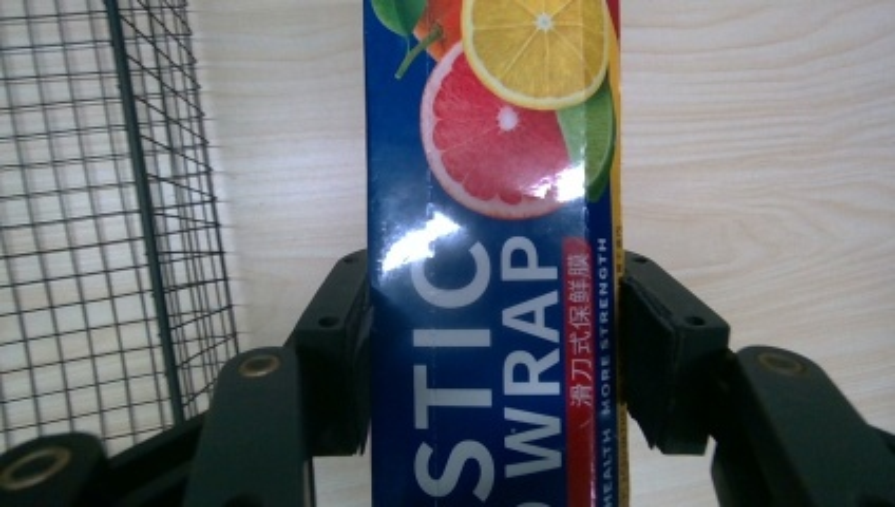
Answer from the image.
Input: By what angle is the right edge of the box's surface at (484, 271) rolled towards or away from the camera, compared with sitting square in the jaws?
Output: towards the camera by 4 deg
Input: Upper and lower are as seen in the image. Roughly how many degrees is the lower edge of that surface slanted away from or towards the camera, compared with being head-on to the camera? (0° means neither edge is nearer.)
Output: 0 deg
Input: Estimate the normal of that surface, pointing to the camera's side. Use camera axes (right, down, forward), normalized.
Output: (-0.06, -0.05, -1.00)
